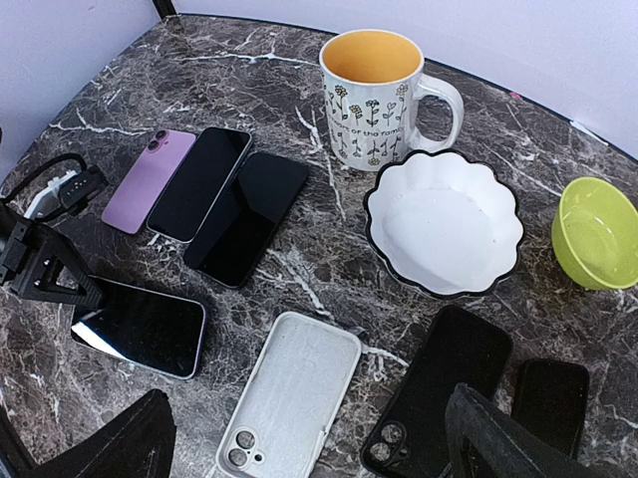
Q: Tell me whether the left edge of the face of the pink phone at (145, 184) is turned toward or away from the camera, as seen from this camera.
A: away
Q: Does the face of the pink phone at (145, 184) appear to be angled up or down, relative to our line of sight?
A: up
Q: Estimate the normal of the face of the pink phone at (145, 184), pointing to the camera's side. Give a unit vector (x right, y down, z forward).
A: x=-0.10, y=-0.42, z=-0.90
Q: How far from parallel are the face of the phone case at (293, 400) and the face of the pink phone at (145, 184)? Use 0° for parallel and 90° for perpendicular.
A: 0°
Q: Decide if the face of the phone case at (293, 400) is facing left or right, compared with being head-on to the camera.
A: left
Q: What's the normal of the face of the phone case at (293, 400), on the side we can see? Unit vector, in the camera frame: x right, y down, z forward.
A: x=-0.09, y=-0.42, z=-0.90
